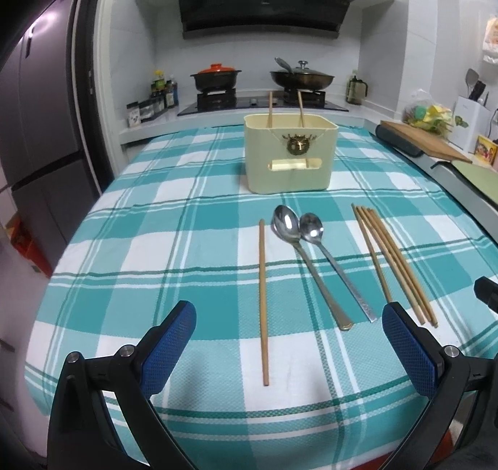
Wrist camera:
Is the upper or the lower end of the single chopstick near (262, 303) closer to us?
lower
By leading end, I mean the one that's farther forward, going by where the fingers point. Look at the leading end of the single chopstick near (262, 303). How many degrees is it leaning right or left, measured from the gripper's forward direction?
left by 5 deg
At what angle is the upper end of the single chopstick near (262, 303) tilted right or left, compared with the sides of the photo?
left by 2 deg
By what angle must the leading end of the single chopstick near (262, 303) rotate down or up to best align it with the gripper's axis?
turn it down by 27 deg
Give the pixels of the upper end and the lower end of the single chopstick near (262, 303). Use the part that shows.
(262, 219) and (266, 385)
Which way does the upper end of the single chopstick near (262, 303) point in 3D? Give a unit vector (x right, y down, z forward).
(0.04, -0.65, 0.76)
